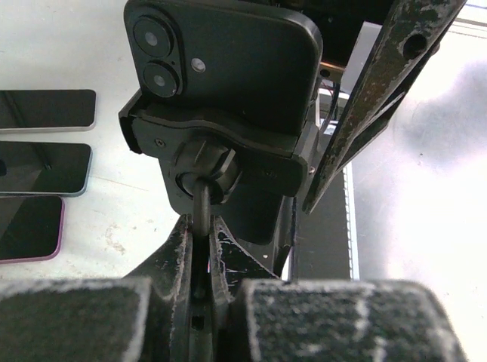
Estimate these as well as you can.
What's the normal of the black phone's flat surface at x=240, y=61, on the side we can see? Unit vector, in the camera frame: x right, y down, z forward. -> x=-0.29, y=0.69, z=-0.67
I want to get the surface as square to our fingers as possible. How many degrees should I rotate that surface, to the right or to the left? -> turn it 21 degrees right
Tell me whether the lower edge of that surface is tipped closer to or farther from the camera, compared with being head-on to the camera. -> farther
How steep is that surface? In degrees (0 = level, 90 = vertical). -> 84 degrees
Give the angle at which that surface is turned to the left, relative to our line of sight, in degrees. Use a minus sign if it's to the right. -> 18
